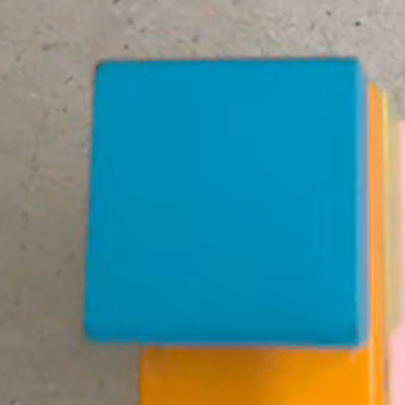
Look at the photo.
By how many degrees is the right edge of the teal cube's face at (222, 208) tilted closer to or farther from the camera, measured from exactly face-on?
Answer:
closer to the camera by 10°
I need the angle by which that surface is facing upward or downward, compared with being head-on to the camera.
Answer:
upward by 4°
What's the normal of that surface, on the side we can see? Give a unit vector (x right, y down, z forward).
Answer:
(-0.19, -0.07, -0.98)
